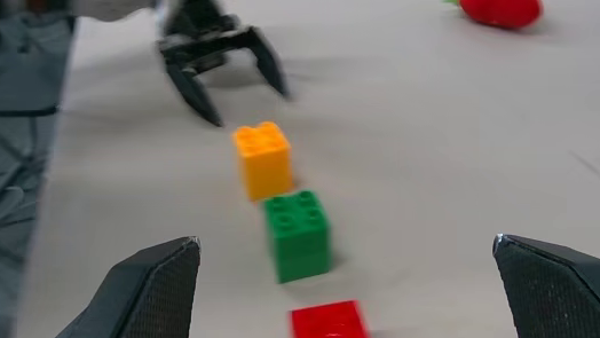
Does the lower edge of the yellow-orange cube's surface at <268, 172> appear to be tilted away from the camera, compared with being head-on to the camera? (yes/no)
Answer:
Yes
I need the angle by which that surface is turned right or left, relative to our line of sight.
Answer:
Right by 18 degrees
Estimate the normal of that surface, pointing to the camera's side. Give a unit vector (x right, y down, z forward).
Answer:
x=0.32, y=0.50, z=-0.81
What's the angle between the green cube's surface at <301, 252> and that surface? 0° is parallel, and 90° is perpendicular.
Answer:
4 degrees
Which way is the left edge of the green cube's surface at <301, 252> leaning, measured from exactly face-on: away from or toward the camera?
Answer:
Toward
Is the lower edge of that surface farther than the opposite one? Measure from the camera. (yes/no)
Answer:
Yes
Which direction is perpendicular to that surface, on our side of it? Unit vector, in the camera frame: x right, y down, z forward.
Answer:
x=0.27, y=0.55, z=-0.79
